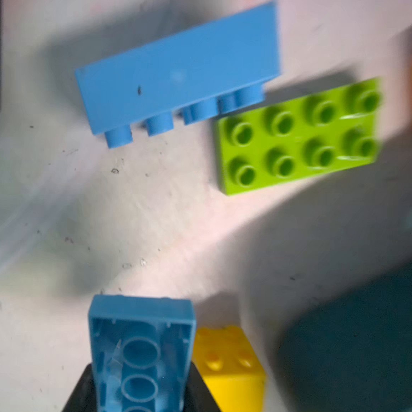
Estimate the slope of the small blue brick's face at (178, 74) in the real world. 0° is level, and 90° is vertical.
1 degree
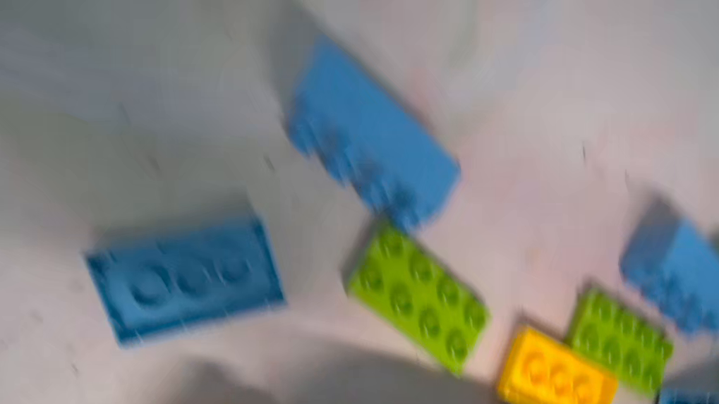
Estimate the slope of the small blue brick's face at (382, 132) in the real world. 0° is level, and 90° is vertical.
1 degree
